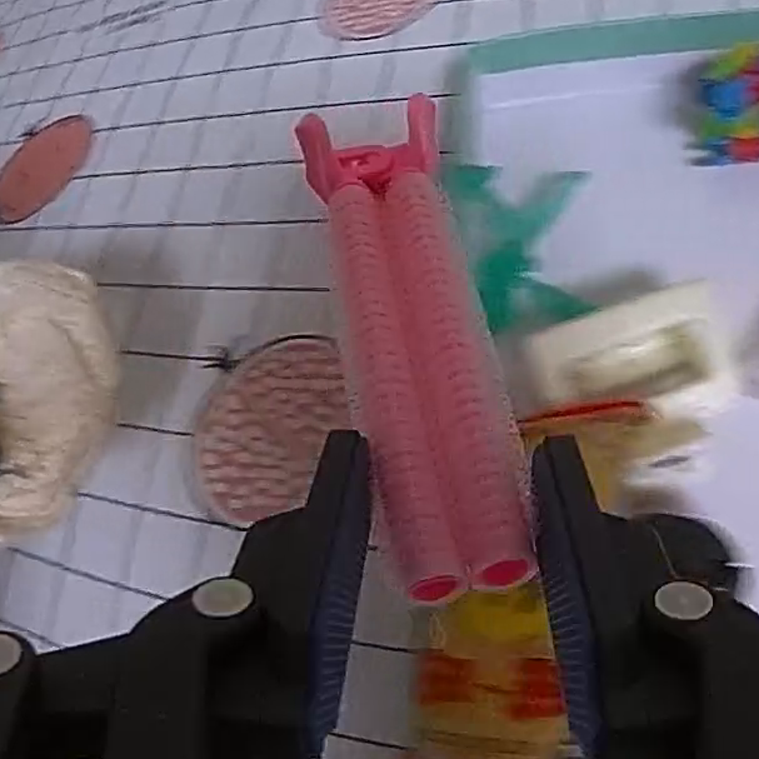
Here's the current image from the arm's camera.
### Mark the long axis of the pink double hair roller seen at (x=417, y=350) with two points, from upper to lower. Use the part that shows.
(x=358, y=103) and (x=479, y=594)

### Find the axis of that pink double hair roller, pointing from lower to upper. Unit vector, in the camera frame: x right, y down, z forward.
(-0.15, -0.78, 0.61)

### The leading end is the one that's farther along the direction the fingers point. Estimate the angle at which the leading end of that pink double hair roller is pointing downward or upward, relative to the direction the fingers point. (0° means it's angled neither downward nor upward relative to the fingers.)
up by 26 degrees

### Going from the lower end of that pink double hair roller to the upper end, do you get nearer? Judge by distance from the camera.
no

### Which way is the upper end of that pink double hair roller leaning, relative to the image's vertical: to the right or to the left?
left

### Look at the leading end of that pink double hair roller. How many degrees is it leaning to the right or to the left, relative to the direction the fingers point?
left by 14 degrees

